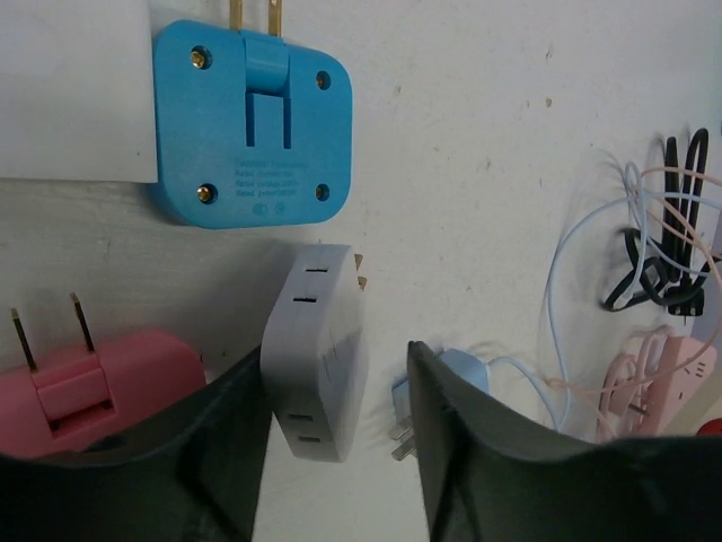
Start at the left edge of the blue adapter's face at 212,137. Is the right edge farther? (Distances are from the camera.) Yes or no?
Yes

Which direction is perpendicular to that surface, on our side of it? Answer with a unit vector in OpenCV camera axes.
(0.65, 0.17, -0.75)

